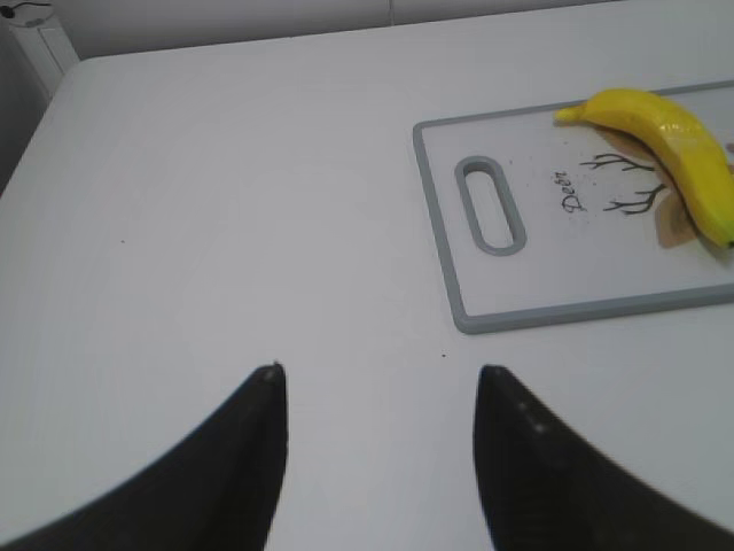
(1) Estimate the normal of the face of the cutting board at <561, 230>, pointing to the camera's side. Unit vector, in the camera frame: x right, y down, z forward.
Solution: x=-0.10, y=-0.60, z=-0.79
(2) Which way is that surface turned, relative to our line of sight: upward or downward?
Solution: Up.
